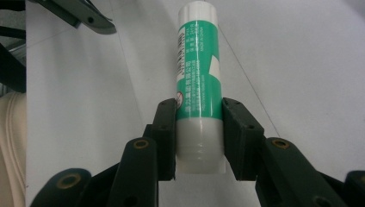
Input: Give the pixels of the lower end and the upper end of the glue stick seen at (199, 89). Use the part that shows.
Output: (202, 172) and (195, 1)
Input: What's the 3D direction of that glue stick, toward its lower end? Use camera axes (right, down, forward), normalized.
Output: x=0.01, y=0.96, z=-0.27
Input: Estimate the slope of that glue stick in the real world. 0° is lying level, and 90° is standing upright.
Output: 3°
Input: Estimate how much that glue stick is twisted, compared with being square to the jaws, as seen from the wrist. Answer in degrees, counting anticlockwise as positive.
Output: 1
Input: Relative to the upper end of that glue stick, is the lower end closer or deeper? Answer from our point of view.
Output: Closer
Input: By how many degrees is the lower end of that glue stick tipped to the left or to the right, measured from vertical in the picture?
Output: 2° right
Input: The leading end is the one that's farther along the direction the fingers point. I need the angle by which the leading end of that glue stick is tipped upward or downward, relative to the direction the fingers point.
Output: 56° up
